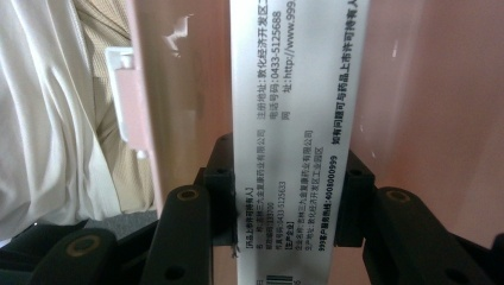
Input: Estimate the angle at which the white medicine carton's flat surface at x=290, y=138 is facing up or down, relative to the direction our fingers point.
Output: 4° down
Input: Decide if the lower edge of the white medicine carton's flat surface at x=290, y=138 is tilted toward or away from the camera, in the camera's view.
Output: away
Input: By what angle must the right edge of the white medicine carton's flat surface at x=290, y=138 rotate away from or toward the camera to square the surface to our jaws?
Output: turn it 1° away from the camera
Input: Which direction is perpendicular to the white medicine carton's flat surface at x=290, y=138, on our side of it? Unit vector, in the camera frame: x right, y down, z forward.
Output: [-0.02, 0.38, -0.93]
